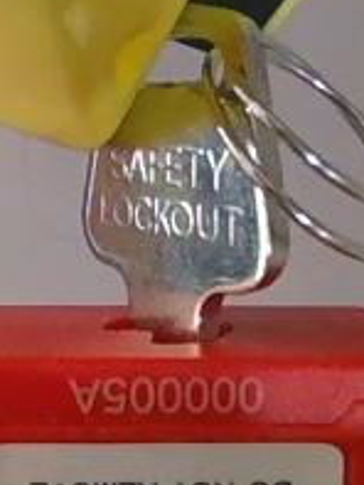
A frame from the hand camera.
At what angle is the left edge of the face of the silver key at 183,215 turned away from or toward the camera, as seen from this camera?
17 deg away
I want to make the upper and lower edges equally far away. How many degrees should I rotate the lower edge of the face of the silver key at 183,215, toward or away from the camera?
turn it 3 deg away from the camera
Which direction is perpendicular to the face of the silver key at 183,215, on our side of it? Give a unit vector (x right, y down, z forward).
x=-0.30, y=-0.03, z=-0.95
